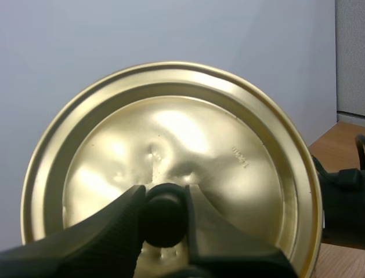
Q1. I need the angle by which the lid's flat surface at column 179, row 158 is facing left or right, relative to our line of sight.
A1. 6 degrees left

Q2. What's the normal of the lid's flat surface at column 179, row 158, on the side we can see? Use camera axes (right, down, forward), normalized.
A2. [-0.09, -0.07, -0.99]

